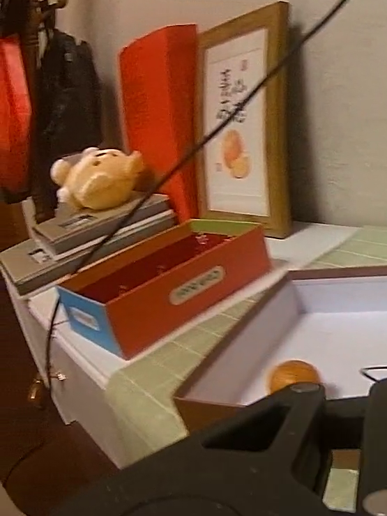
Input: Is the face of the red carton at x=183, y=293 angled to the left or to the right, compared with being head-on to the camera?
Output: to the right
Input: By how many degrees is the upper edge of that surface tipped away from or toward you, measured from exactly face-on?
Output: 8° toward me
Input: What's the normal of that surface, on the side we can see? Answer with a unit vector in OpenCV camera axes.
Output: (0.55, 0.07, -0.83)
